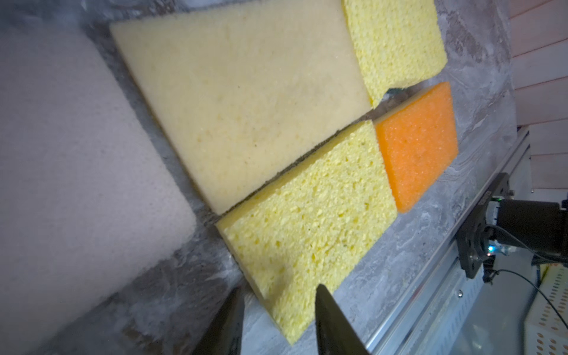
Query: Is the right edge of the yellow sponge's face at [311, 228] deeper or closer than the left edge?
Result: deeper
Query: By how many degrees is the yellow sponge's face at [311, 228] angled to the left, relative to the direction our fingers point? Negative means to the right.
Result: -33
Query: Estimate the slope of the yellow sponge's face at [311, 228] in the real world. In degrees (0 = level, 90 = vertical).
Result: 2°
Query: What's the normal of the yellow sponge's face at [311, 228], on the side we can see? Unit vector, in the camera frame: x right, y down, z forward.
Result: x=0.54, y=0.04, z=-0.84
